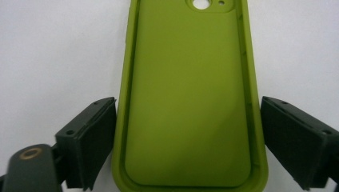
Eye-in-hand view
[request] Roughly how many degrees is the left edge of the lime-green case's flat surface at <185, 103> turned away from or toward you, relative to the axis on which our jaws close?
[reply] 0°.
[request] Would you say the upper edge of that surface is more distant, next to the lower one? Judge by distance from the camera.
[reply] Yes.
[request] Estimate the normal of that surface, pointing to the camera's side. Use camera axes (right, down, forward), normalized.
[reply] x=-0.01, y=-0.28, z=-0.96
